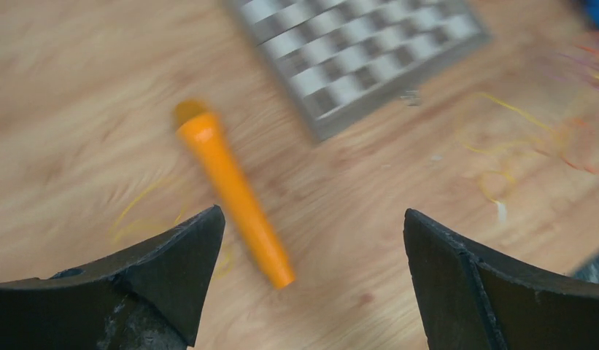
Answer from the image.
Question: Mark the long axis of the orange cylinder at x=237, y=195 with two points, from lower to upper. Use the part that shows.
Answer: x=287, y=285 and x=185, y=101

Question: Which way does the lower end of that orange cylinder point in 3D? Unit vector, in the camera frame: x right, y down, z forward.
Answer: x=0.49, y=0.87, z=-0.08

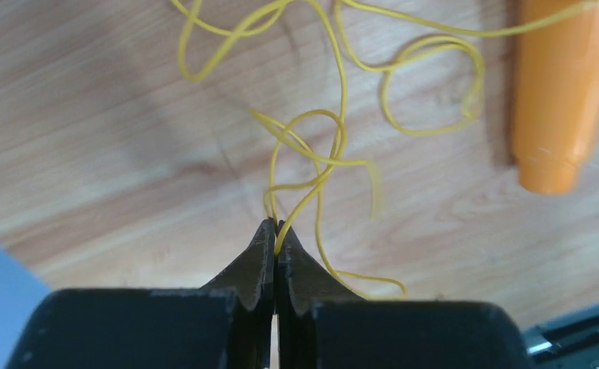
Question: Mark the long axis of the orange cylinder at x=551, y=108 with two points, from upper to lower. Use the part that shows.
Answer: x=556, y=15 and x=548, y=193

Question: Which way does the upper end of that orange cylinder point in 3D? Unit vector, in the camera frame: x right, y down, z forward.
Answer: x=-0.39, y=-0.72, z=-0.58

